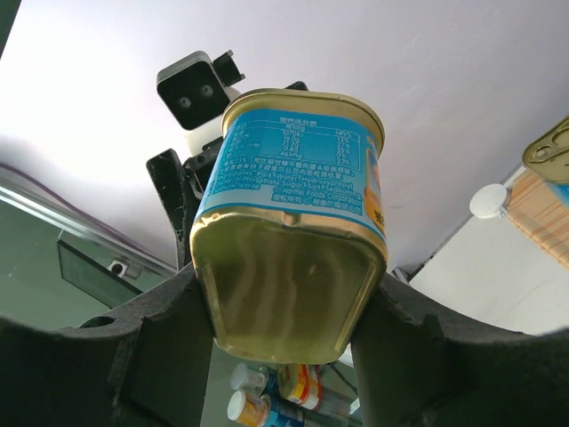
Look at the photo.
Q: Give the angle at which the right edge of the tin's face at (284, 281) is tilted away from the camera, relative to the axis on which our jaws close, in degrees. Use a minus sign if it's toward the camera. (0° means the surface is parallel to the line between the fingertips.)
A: -6
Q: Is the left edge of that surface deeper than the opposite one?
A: yes
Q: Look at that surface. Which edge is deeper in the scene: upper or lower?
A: the lower edge
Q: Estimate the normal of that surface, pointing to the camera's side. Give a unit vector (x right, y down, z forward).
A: [-0.10, 0.64, -0.76]
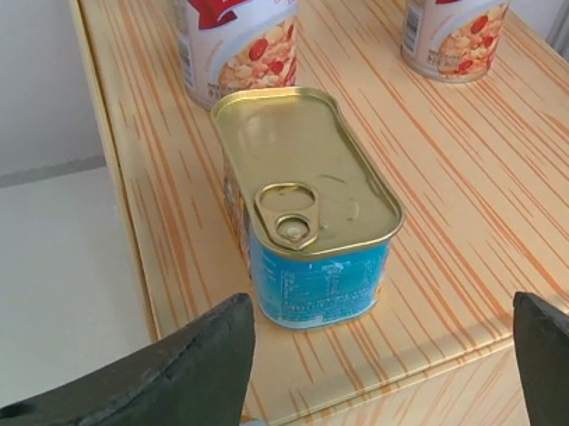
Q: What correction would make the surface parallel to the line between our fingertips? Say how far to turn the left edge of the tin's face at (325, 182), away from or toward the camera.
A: turn it 9 deg away from the camera
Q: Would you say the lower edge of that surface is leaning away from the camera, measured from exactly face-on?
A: no
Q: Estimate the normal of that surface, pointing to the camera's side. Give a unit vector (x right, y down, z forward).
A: [0.02, -0.74, -0.67]
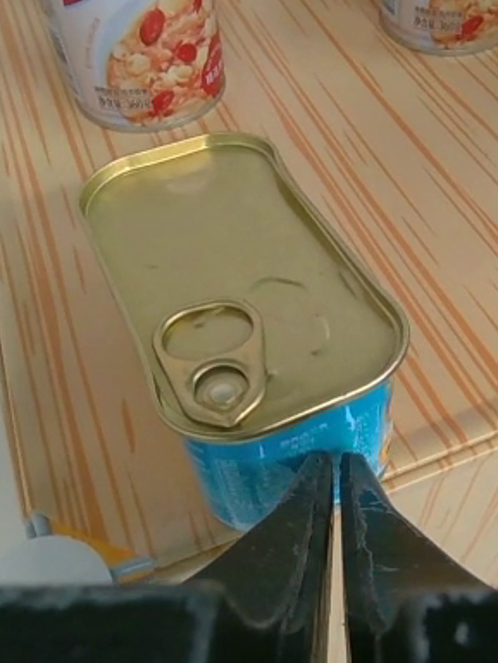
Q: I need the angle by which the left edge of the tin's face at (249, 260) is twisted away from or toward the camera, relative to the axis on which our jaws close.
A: 0 deg
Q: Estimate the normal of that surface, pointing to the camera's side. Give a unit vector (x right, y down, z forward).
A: [-0.12, -0.66, -0.74]
